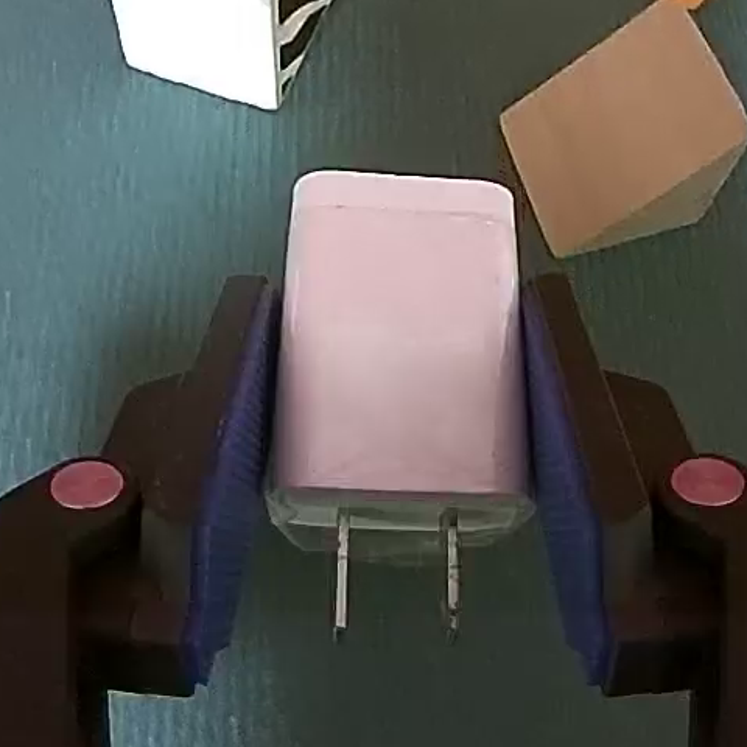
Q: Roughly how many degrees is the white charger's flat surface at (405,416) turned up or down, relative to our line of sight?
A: up by 10°
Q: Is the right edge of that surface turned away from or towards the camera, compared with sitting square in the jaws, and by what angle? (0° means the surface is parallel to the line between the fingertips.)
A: away by 3°
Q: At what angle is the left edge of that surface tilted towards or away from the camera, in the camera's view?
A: towards by 4°
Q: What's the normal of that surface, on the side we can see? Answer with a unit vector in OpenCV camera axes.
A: x=0.04, y=-0.22, z=-0.98
